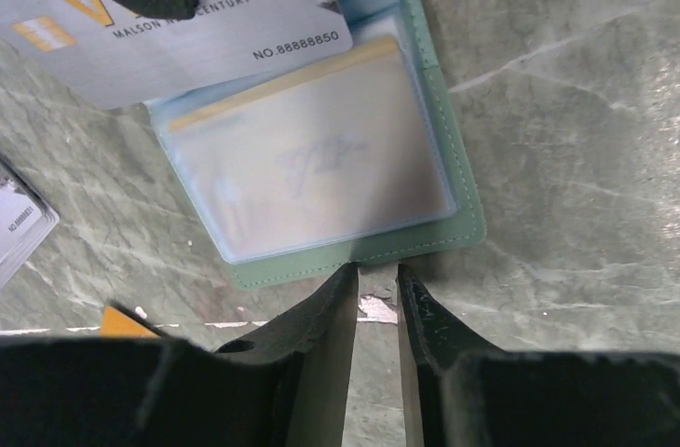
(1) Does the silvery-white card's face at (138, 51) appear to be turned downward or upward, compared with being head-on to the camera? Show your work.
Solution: Normal (right, down, forward): x=-0.02, y=0.88, z=-0.48
Result: down
